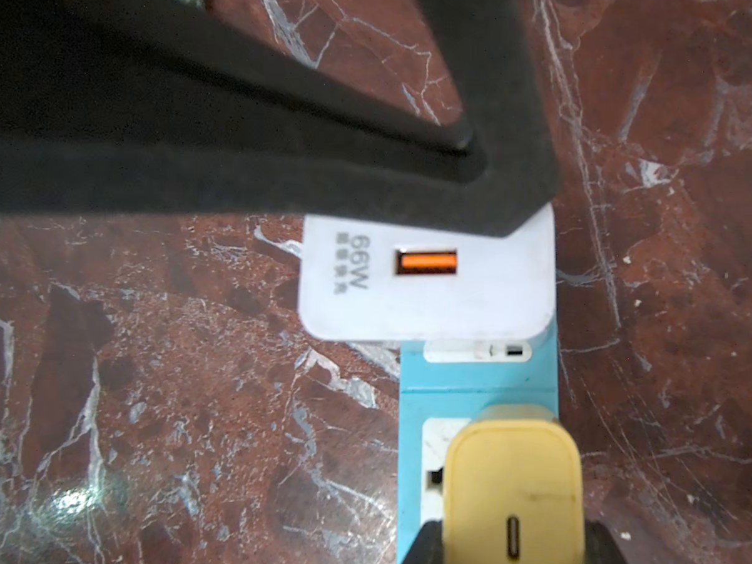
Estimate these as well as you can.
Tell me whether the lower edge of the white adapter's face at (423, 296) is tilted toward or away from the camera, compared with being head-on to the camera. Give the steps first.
Normal (right, down, forward): x=-0.36, y=-0.17, z=-0.92
Result: Toward.
